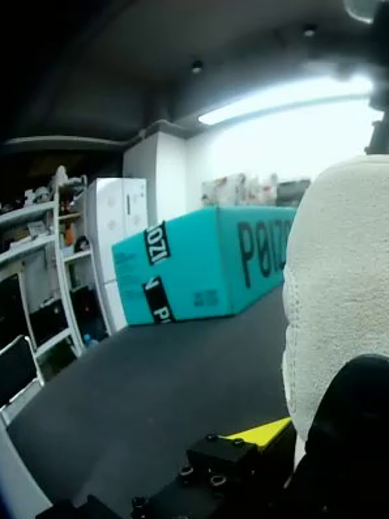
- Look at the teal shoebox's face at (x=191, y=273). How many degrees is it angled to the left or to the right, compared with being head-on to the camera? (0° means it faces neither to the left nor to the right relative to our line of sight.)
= 38 degrees left
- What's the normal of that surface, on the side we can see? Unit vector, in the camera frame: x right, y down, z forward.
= x=-0.60, y=0.17, z=-0.78
